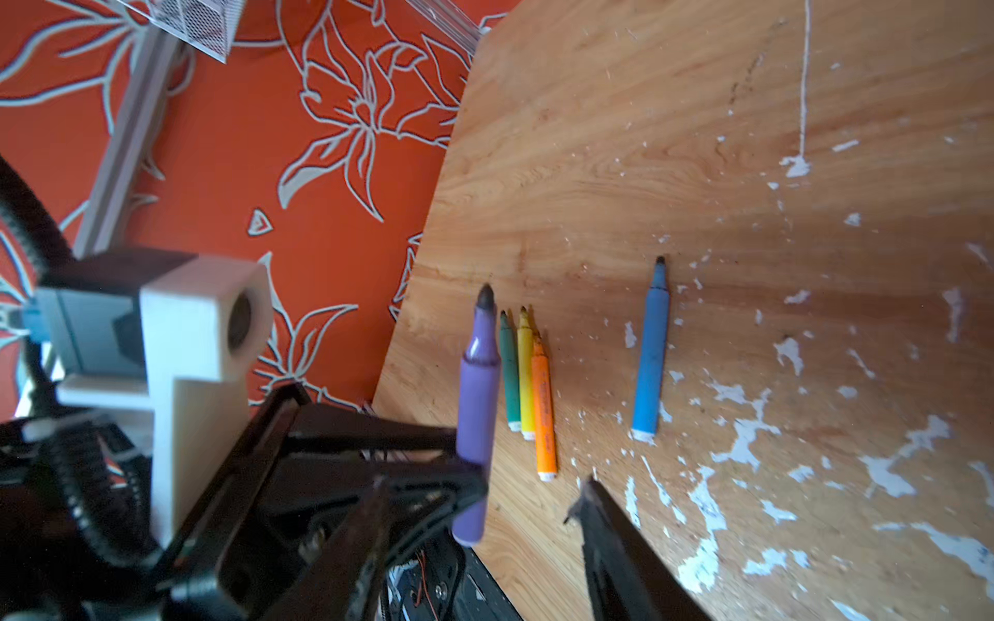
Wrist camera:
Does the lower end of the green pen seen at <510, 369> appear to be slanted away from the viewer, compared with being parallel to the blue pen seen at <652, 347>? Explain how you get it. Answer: Ends: lower <516, 432>; upper <504, 310>
Axis, upper to lower (right, down, forward): [0.07, 0.84, -0.54]
Other ends: lower <642, 441>; upper <662, 256>
Other axis, upper to lower: [-0.20, 0.96, -0.18]
Result: No
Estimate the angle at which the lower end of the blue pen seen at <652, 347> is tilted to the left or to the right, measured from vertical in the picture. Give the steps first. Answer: Ends: lower <642, 441>; upper <662, 256>
Result: 6° to the left
